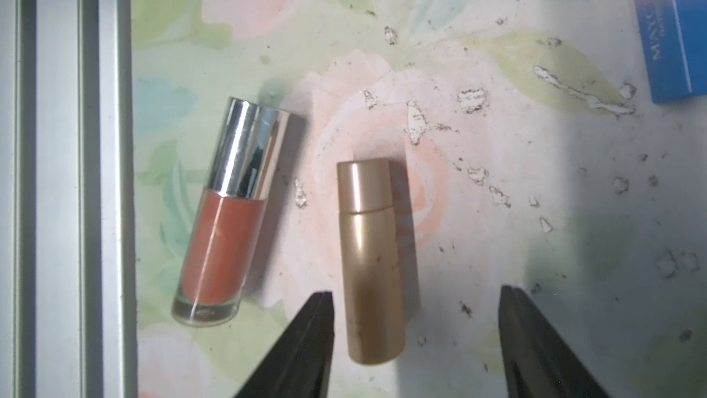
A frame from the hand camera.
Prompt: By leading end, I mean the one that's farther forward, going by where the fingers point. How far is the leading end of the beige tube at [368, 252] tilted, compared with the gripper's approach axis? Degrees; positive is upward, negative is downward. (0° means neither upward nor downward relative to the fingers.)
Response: 59

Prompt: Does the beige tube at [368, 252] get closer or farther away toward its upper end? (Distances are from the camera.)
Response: Closer.

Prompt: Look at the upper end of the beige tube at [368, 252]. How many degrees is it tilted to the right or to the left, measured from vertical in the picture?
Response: To the left by 5 deg.

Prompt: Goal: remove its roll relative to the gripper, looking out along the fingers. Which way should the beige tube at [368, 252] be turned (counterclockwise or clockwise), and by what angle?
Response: Turn it clockwise by 7 deg.

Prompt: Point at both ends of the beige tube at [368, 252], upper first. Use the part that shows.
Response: [361, 159] and [377, 363]

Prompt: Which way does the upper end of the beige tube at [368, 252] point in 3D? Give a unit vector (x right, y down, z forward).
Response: [-0.10, -0.99, -0.13]

